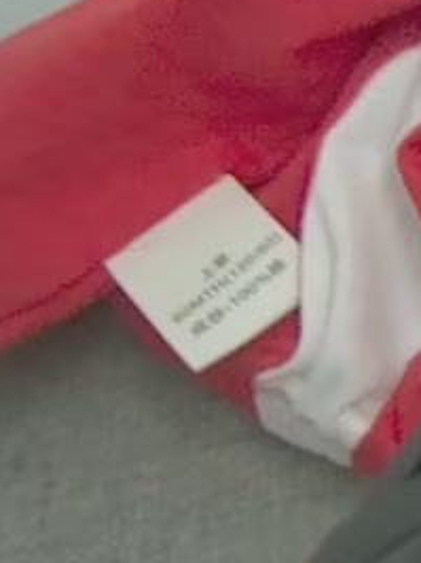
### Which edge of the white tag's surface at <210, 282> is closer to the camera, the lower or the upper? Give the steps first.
Normal (right, down, forward): [-0.50, -0.45, -0.74]
Result: the lower edge

